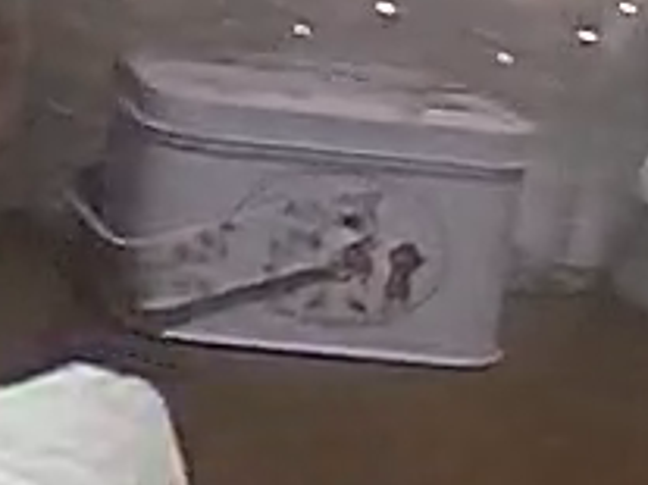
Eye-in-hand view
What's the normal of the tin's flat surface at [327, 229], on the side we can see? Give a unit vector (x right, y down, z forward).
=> [0.27, 0.19, -0.95]
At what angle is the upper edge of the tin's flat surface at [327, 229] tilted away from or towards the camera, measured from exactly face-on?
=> Towards by 11°
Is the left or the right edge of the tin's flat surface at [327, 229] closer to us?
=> Left
